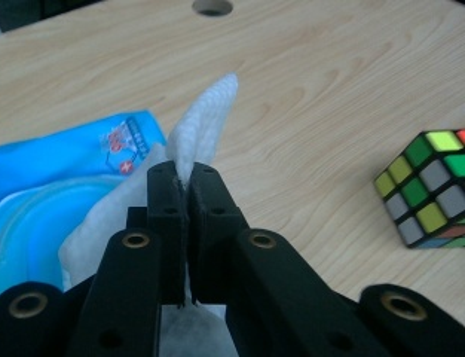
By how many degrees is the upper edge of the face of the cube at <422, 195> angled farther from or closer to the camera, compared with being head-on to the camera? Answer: 5° closer
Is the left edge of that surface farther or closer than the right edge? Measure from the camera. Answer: Farther
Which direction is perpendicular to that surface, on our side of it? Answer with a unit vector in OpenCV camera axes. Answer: x=-0.96, y=0.04, z=-0.26
